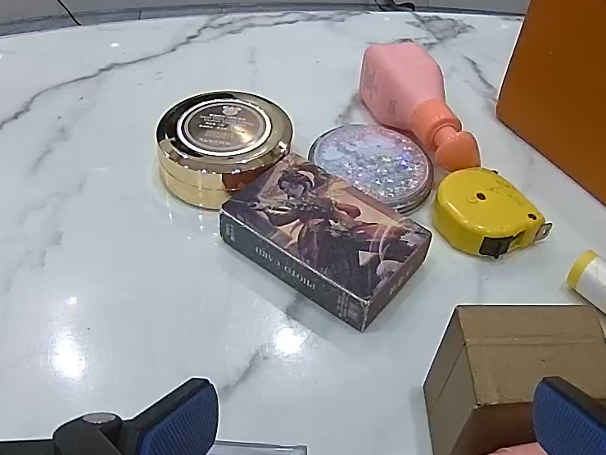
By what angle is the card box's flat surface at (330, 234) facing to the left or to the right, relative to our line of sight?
7 degrees right
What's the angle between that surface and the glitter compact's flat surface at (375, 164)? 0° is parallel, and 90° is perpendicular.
1 degree
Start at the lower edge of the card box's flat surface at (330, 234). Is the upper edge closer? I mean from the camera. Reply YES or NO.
NO
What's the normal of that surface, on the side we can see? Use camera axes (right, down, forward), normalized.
(0.06, -0.69, -0.72)
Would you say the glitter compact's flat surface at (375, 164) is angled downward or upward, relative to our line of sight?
up
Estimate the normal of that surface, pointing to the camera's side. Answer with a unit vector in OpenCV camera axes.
(0.05, -0.71, -0.71)
